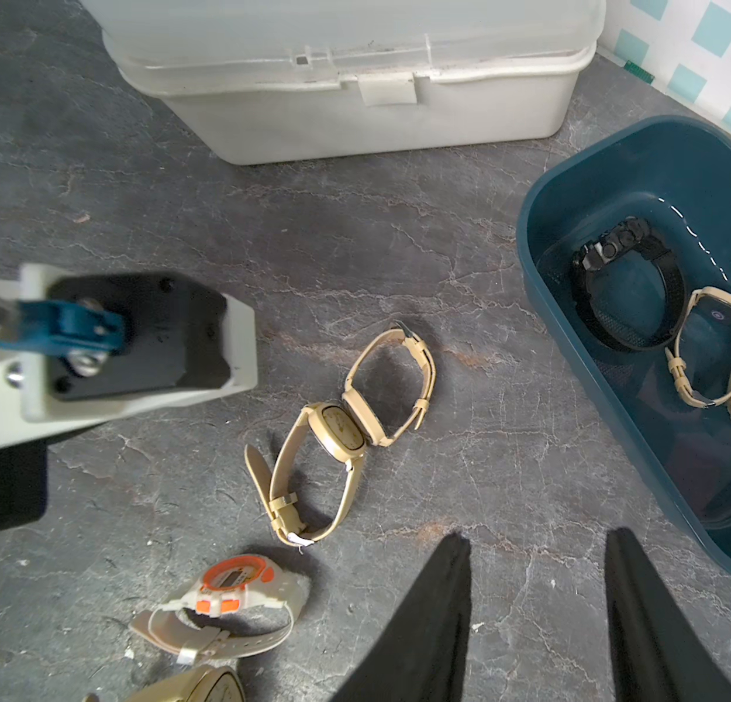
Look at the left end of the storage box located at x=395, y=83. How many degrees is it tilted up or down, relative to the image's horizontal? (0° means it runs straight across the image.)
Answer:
down by 5°
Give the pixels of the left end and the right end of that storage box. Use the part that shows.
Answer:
x=133, y=106 and x=602, y=65
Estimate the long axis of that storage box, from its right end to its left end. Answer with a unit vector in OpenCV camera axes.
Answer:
x=-0.95, y=0.18, z=0.24
